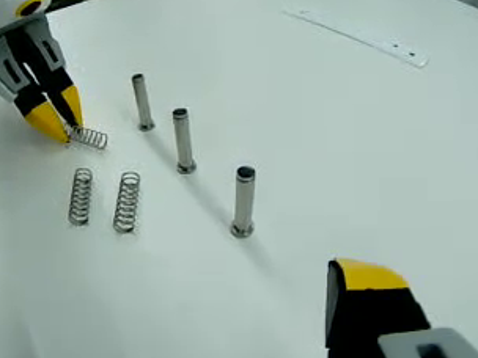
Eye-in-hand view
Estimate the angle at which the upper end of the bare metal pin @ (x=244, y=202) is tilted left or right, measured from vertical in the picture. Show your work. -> Ends: upper (x=246, y=167); lower (x=241, y=237)
Result: right by 4°
